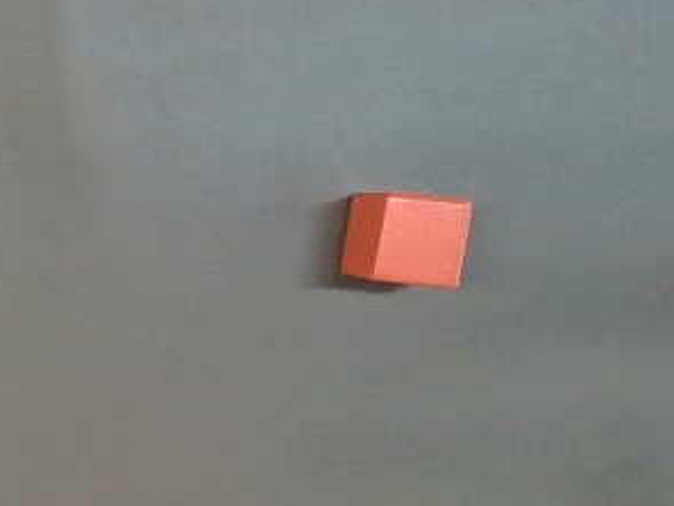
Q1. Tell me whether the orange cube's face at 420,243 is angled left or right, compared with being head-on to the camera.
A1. right

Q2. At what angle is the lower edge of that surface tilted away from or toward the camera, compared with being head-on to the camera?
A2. 4 degrees away

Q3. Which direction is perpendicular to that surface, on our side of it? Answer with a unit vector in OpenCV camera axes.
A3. (0.33, 0.07, -0.94)

